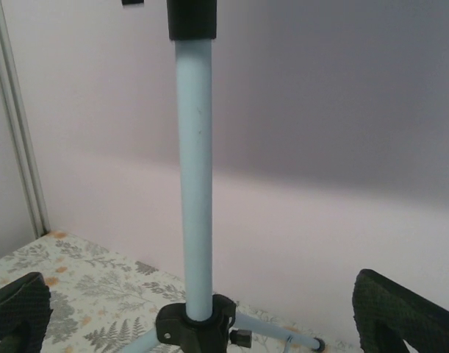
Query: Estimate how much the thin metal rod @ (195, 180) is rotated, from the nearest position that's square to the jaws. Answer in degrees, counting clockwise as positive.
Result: 0
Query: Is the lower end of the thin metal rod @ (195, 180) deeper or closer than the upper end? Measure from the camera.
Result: deeper
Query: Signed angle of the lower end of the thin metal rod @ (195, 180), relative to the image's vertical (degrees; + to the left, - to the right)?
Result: -2
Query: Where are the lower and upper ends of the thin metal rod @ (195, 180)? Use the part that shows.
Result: (200, 321) and (191, 40)
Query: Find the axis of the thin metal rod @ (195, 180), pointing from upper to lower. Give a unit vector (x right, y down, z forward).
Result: (-0.01, 0.92, 0.40)
